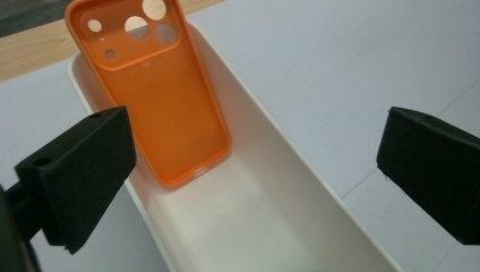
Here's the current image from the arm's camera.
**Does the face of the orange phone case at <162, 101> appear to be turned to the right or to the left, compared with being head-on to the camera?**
Right

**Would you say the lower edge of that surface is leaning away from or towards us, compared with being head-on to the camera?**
Away

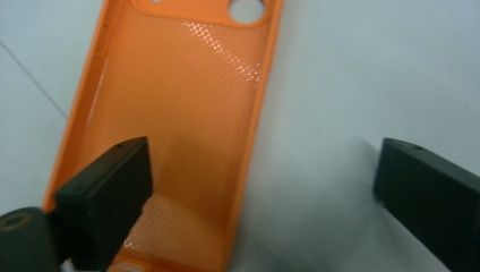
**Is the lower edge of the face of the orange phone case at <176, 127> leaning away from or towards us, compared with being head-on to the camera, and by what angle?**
12° towards

